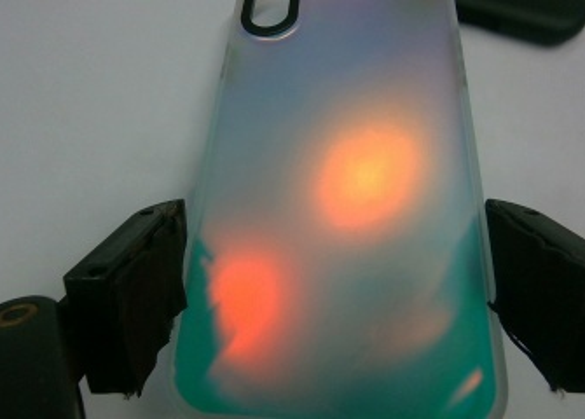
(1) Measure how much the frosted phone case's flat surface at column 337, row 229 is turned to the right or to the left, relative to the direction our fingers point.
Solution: To the left by 6 degrees
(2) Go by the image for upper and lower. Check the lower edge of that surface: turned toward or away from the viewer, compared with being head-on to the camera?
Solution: Toward the viewer
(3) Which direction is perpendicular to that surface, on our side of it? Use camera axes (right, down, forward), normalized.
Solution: (-0.09, -0.37, -0.92)
